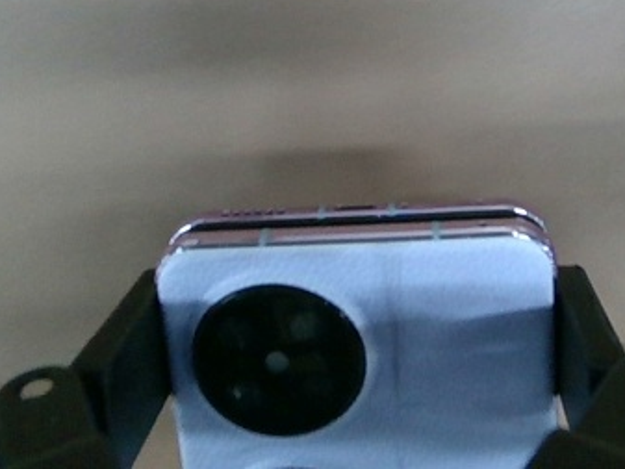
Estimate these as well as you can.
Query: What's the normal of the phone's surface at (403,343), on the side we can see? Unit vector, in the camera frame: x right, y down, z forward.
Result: (-0.05, 0.45, -0.89)
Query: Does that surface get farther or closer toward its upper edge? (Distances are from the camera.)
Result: Closer.
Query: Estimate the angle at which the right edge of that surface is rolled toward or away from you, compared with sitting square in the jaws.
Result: 4 degrees away from me.
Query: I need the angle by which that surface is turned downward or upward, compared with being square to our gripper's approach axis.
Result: 4 degrees downward.
